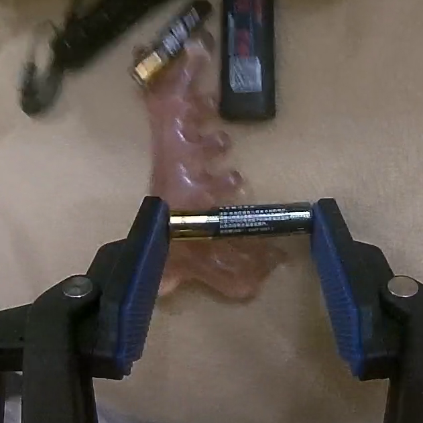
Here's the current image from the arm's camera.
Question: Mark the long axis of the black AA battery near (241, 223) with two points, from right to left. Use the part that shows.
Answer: (313, 215) and (169, 228)

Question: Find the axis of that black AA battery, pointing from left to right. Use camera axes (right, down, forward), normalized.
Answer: x=0.99, y=-0.08, z=-0.08

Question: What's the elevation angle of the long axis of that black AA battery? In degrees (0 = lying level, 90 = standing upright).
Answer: 21°

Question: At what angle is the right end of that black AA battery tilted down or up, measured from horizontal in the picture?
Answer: 5° up

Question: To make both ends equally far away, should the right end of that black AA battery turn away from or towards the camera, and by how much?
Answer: Turn it 1° away from the camera

